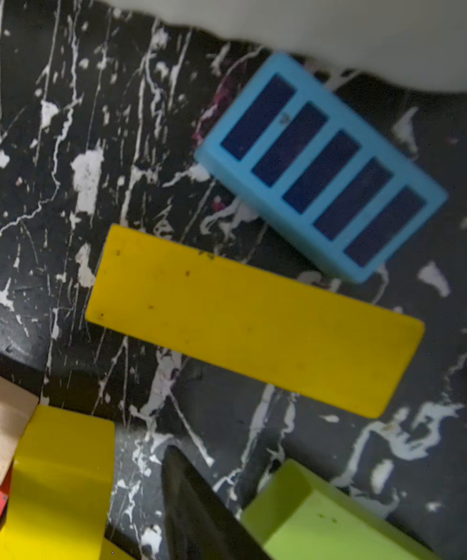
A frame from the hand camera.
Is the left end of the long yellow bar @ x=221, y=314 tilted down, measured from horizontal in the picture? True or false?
false
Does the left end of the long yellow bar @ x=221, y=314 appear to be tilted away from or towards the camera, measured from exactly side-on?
towards
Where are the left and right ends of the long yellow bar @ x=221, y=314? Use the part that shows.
x=96, y=272 and x=407, y=376
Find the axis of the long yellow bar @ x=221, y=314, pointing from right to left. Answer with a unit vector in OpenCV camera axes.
x=-0.88, y=-0.30, z=-0.36
